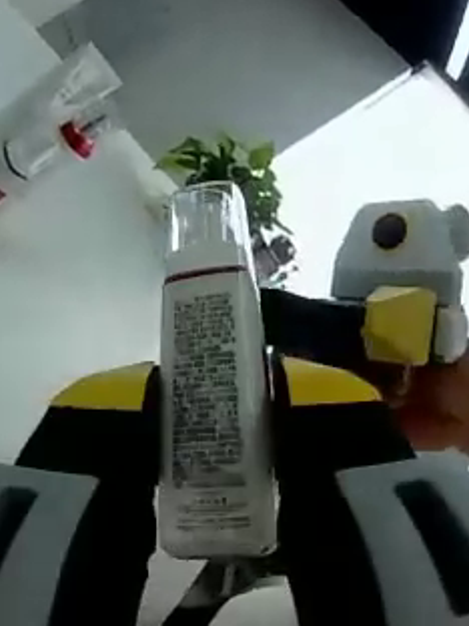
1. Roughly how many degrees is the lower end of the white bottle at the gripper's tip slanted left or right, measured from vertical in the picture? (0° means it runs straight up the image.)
2 degrees right
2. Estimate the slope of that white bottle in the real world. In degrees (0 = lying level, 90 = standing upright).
21 degrees
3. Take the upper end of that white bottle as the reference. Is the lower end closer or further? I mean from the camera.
closer
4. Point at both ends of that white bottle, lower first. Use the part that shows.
(219, 561) and (206, 183)
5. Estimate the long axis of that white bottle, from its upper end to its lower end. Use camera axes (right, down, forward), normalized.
(0.06, 0.92, -0.39)
